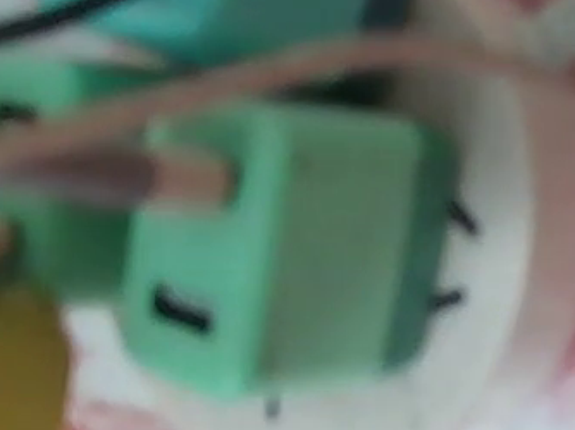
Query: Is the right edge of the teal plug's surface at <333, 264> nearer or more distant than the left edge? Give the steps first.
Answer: Normal (right, down, forward): [0.72, 0.23, -0.66]
Result: more distant
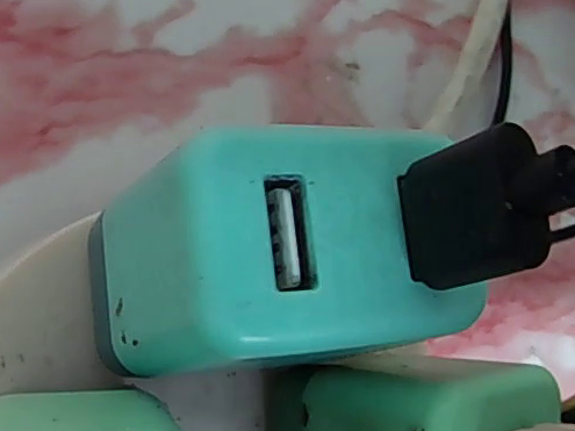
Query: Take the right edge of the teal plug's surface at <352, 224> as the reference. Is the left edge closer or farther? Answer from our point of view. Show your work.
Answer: Normal (right, down, forward): [0.33, -0.22, -0.92]
Result: closer
